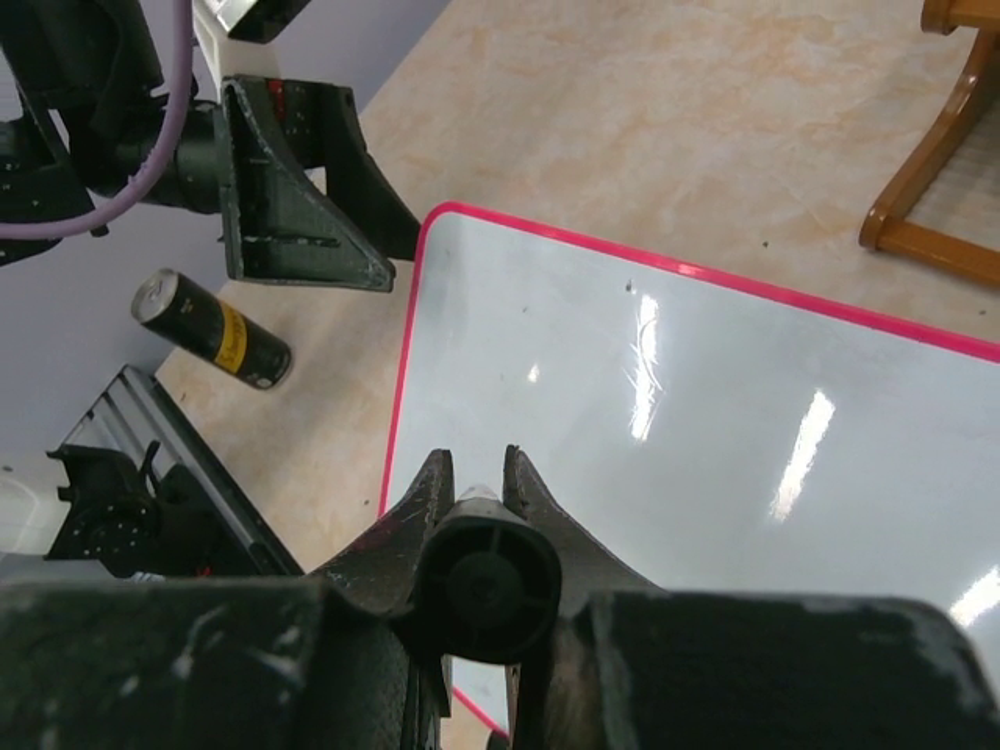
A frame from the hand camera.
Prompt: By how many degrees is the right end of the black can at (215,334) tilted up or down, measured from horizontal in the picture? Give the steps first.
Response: Ends: right (284,376); left (140,287)
Result: down by 32 deg

